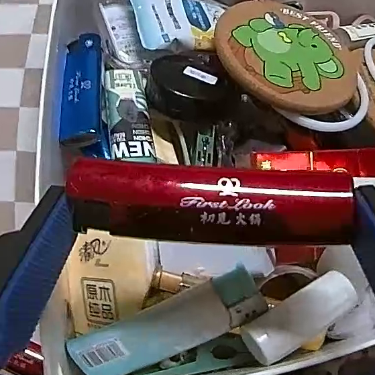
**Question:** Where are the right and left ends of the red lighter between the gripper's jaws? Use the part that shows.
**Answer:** (x=355, y=214) and (x=63, y=189)

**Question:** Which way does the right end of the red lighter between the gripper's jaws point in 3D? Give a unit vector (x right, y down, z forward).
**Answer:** x=0.99, y=0.10, z=-0.06

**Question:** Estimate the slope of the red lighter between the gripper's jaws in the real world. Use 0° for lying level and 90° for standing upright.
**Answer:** 11 degrees.

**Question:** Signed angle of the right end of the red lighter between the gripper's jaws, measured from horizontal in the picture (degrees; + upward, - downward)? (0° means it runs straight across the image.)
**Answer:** -5

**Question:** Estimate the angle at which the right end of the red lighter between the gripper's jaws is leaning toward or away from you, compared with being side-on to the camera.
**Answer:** 0 degrees.

